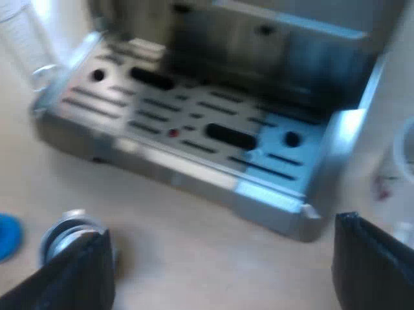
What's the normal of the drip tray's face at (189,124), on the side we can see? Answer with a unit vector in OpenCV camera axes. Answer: (-0.09, -0.49, -0.87)
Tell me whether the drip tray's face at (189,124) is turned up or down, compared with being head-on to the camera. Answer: Up.
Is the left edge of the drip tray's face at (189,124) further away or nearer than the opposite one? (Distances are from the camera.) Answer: Further away.
